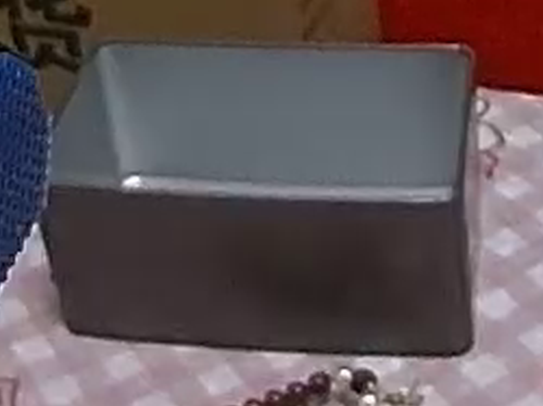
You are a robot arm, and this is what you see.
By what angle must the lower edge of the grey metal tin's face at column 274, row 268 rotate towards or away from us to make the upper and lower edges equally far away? Turn it towards us by 41 degrees.
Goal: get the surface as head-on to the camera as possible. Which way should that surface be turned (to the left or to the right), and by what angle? Turn it right by 12 degrees.
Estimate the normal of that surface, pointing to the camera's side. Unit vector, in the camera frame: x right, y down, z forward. [-0.17, 0.61, -0.78]
